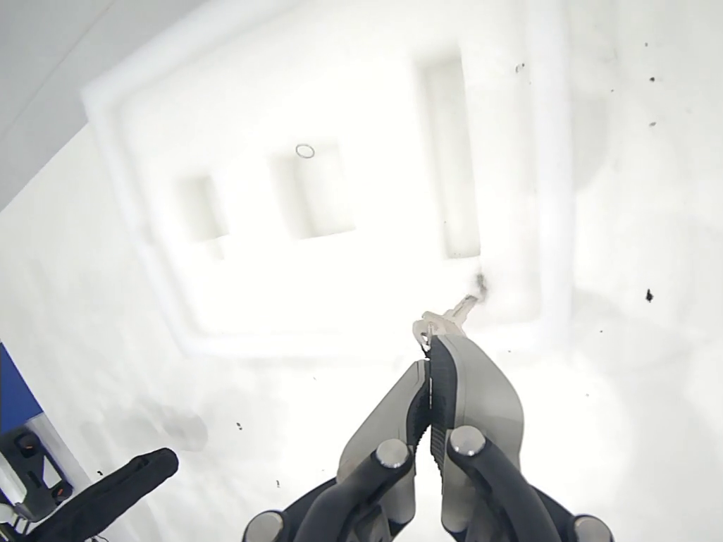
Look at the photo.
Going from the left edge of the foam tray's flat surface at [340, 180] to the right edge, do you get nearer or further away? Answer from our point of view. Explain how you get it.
Normal (right, down, forward): [-0.45, 0.18, -0.88]
Result: Nearer.
